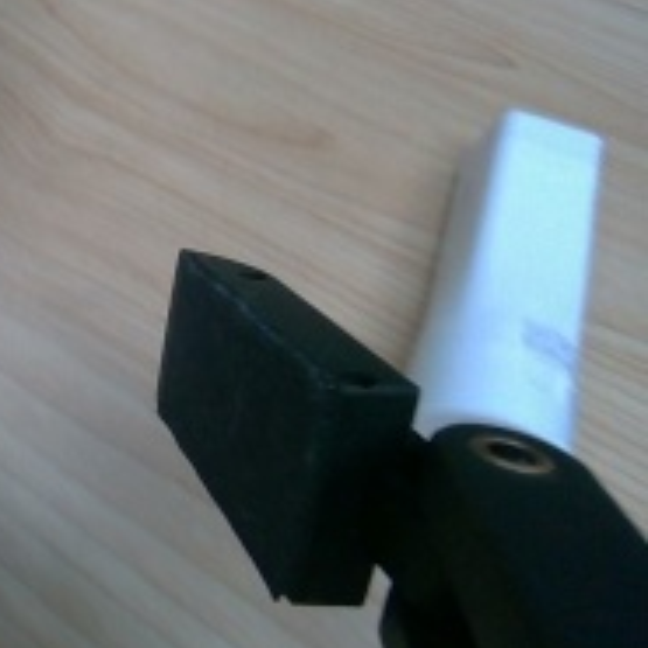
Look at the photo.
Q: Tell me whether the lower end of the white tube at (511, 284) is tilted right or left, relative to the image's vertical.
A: Left
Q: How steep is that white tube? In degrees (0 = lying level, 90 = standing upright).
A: 3 degrees
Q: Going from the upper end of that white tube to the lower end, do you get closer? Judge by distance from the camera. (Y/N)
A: Y
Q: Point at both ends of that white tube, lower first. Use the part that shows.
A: (479, 448) and (544, 114)
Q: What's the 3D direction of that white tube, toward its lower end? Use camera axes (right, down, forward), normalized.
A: x=-0.23, y=0.69, z=-0.68
